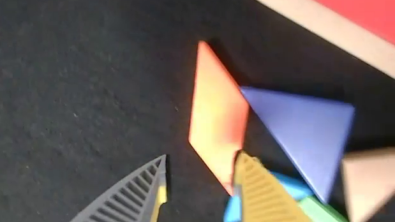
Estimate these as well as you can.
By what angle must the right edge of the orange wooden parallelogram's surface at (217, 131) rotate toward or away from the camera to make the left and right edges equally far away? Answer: Turn it away from the camera by 6 deg
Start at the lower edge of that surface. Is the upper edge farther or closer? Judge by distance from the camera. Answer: Closer
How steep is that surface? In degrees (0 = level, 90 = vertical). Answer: 1 deg
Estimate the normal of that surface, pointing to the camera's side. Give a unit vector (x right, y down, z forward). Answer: (-0.16, 0.26, -0.95)
